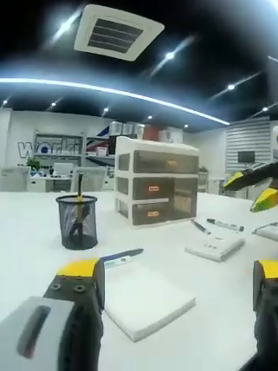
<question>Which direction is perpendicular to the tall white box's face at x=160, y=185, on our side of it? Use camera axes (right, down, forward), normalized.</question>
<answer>[0.42, 0.09, -0.90]</answer>
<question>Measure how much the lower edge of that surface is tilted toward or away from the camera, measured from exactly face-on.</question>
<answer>6 deg away from the camera</answer>
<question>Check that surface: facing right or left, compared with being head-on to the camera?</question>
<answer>Right</answer>
